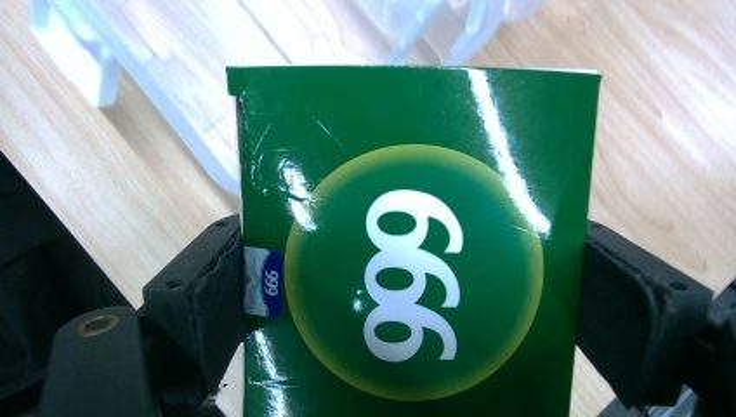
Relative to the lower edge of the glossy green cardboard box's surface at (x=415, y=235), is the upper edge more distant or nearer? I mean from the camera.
Nearer.
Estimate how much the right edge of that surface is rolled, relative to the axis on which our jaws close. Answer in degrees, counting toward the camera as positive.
3
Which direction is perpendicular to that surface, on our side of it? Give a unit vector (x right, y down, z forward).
(-0.04, 0.12, -0.99)
